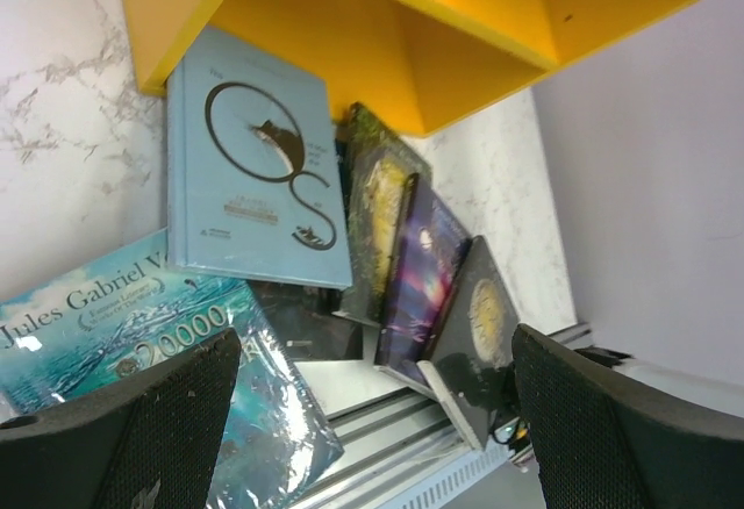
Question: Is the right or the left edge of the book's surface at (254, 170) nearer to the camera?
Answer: The left edge.

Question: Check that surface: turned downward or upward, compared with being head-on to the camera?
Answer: Upward.

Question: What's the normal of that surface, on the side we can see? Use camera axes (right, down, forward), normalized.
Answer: (0.66, -0.35, -0.66)

